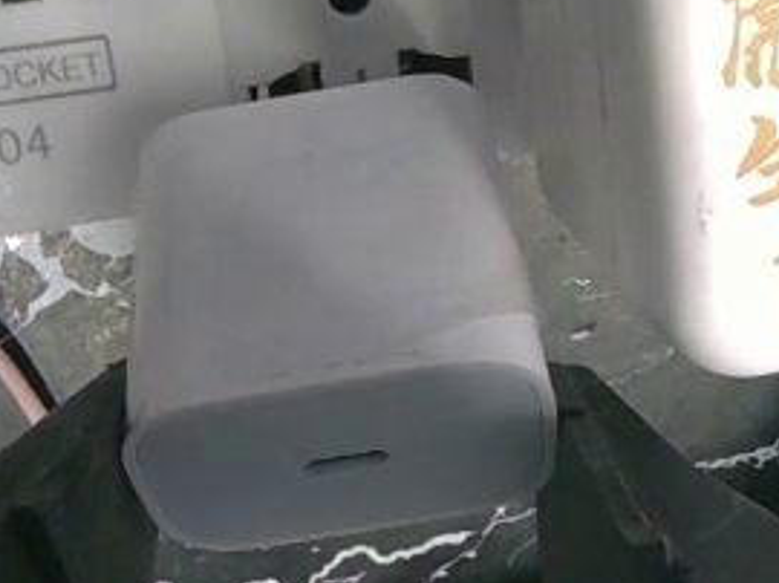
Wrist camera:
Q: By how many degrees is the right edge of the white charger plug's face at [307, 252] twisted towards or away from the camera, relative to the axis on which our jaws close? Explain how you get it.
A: Normal (right, down, forward): x=-0.11, y=-0.66, z=-0.74
Line between the fingertips: x=1.00, y=-0.01, z=-0.01
Result: 6 degrees towards
